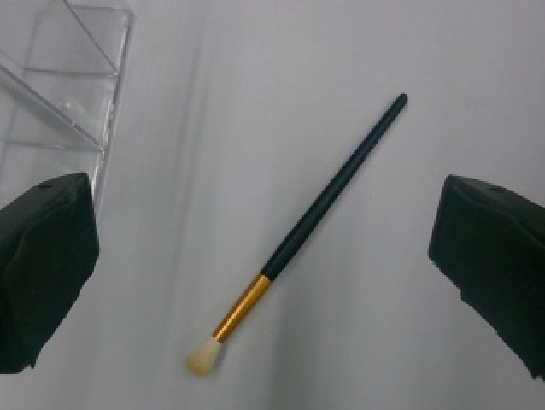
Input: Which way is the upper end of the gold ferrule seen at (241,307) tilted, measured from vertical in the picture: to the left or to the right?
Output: Right.
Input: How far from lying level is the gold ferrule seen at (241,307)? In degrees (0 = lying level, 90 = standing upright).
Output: 1°.
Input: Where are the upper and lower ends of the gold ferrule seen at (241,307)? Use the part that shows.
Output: (266,277) and (216,339)
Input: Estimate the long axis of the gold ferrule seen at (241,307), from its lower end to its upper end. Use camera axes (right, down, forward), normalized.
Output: [0.63, -0.77, 0.12]
